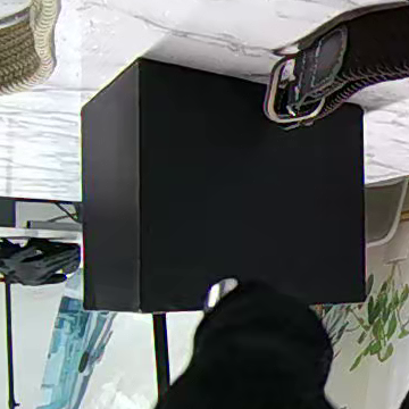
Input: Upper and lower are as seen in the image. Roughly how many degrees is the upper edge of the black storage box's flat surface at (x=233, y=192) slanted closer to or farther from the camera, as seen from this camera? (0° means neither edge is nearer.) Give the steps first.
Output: Normal (right, down, forward): (0.33, -0.07, -0.94)
Result: Farther from the camera by 5 degrees.
